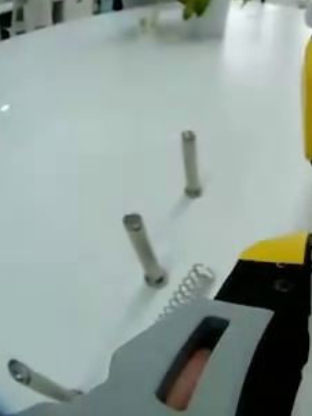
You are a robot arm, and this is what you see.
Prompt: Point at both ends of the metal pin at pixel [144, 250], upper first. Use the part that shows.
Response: [130, 213] and [160, 286]

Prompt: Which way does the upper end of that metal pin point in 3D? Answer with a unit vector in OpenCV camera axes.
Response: (-0.15, -0.70, -0.70)

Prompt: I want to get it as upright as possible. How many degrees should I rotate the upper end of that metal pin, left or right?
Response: turn it 1° left

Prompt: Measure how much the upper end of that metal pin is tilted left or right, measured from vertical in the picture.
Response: 22° left

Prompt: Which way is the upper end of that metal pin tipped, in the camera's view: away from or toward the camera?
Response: toward

